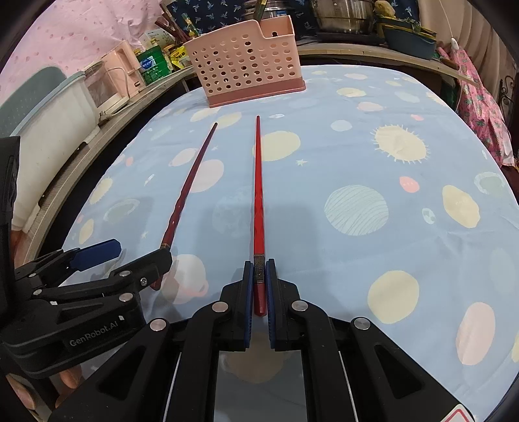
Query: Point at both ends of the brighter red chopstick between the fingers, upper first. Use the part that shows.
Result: column 258, row 115 and column 260, row 316
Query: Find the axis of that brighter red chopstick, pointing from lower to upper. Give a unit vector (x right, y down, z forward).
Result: (-0.01, -0.78, 0.63)
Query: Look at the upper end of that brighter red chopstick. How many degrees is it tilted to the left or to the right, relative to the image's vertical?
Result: To the left by 1 degree
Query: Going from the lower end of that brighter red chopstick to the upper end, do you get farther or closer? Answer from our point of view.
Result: Farther
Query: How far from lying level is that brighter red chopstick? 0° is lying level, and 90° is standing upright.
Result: 1 degree
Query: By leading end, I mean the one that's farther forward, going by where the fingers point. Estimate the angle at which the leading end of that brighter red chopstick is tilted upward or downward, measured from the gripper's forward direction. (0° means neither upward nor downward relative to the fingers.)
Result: Upward by 38 degrees
